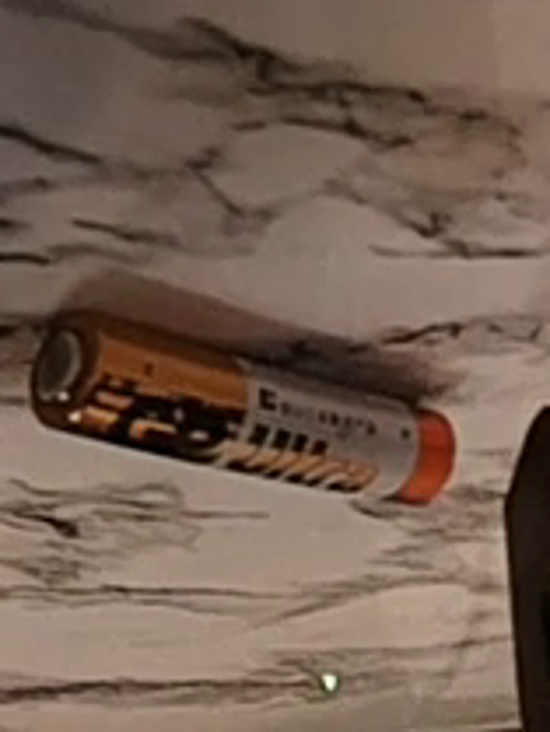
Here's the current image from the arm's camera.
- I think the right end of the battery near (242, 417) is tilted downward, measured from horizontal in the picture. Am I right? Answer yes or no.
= Yes.
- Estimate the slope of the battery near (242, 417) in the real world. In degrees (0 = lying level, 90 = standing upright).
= 1°.
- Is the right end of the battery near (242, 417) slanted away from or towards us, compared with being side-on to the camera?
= Away from us.
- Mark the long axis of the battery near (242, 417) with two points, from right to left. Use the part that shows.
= (452, 463) and (34, 361)
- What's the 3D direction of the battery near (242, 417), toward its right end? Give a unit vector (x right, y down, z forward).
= (0.76, 0.22, 0.61)
